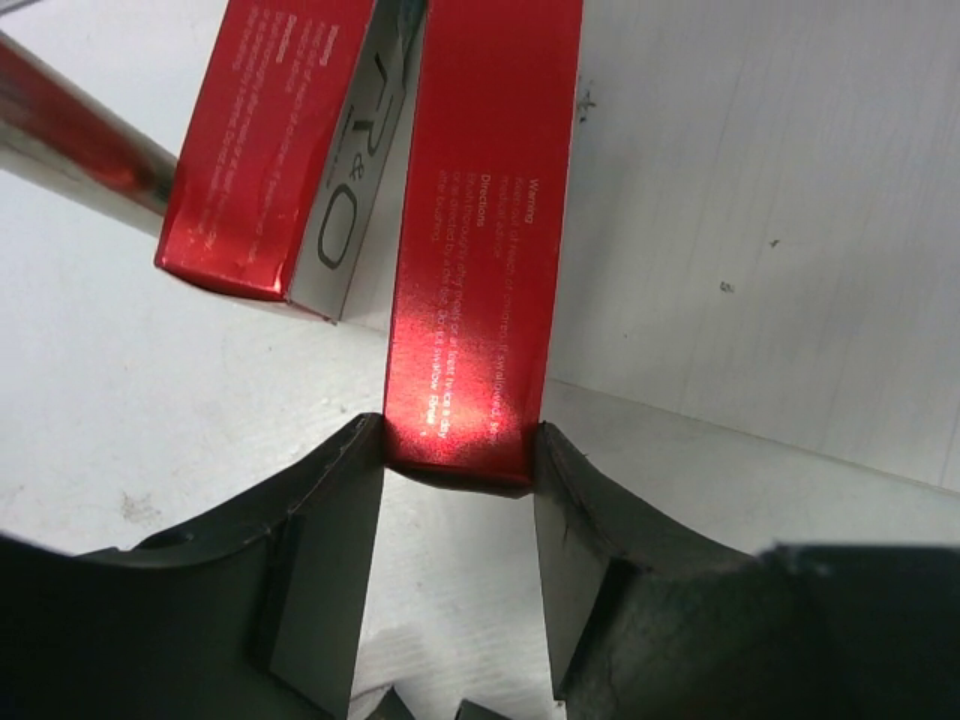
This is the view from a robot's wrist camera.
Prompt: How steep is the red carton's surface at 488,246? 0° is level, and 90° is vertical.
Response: 2 degrees

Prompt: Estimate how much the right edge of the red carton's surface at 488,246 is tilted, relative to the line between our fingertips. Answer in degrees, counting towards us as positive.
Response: 4

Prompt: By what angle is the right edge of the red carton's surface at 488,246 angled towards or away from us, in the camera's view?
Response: 4 degrees towards us

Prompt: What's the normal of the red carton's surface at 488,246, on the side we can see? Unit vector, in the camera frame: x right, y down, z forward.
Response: [-0.08, -0.06, -1.00]

